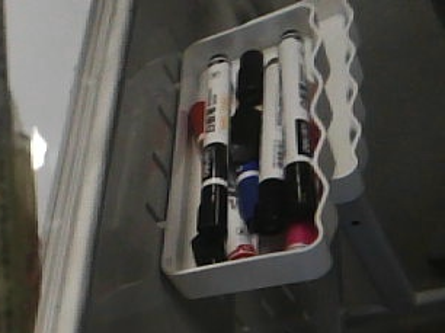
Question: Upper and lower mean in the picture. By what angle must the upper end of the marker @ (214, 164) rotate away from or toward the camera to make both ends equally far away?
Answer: turn it toward the camera by 45 deg

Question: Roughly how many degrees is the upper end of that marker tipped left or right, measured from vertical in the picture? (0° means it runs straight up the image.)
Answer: right by 3 deg

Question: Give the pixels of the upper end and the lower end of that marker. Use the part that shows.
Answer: (220, 56) and (209, 265)

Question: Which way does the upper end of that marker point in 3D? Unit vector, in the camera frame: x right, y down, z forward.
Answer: [0.00, -0.72, 0.69]

